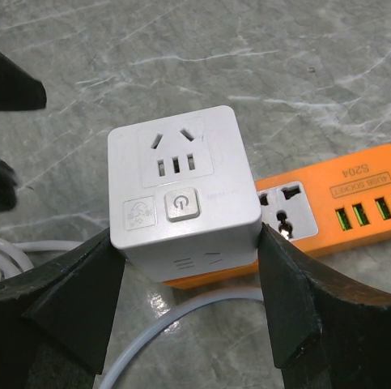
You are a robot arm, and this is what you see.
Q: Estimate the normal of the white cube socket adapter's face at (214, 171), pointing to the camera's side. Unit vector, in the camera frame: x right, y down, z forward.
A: (-0.14, -0.47, -0.87)
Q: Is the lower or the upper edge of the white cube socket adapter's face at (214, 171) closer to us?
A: lower
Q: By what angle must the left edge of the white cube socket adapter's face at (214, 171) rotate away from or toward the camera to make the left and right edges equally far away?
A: turn it 6° toward the camera
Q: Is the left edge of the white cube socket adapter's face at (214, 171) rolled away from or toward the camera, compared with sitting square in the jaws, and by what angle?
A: 7° away
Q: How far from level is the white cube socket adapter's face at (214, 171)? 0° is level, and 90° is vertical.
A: 10°
